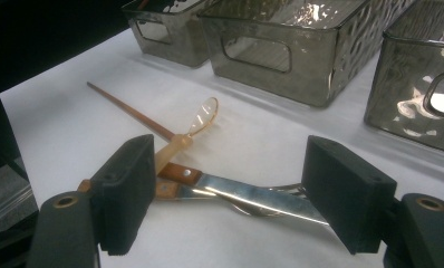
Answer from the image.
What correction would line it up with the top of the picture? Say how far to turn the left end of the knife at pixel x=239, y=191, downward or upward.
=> turn it downward by 16 degrees
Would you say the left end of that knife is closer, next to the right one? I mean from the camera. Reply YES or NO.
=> NO
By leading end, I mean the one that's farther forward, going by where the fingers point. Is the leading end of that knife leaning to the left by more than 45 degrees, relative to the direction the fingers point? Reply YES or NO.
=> YES
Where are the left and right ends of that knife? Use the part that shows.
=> x=160, y=169 and x=328, y=216
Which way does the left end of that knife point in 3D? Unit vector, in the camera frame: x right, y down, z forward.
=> [-0.92, -0.17, 0.36]
